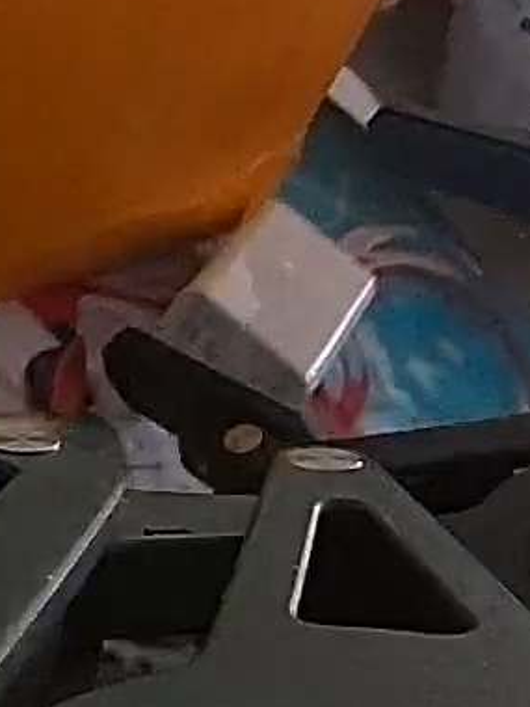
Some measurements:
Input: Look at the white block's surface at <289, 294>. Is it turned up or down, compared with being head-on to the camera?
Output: up
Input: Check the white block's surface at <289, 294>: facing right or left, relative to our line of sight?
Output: right
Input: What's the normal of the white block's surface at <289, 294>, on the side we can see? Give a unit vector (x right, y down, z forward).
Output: x=0.50, y=-0.64, z=-0.58
